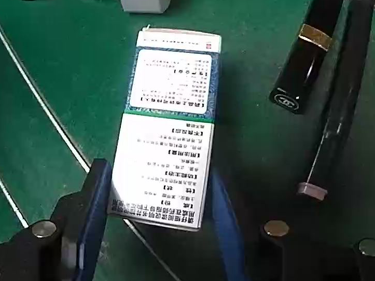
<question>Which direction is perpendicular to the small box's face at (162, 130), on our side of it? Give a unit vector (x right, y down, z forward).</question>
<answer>[-0.05, -0.22, -0.98]</answer>
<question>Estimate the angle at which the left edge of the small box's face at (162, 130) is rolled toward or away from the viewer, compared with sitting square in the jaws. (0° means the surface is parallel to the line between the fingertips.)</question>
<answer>away by 8 degrees</answer>
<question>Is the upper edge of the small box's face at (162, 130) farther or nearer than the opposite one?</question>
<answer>farther</answer>
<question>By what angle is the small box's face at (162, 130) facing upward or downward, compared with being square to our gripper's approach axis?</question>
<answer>up by 38 degrees</answer>
